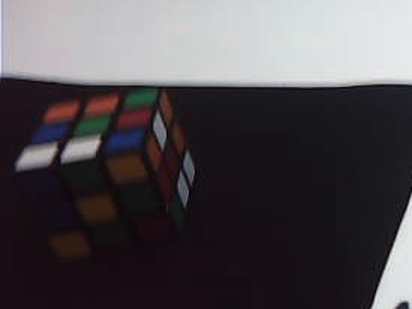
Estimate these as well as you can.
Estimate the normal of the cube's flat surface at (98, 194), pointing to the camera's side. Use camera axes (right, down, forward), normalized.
(-0.11, 0.57, -0.81)
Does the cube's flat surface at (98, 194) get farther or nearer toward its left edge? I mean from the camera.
Farther
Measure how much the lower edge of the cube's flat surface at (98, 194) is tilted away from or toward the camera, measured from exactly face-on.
Away from the camera by 38 deg
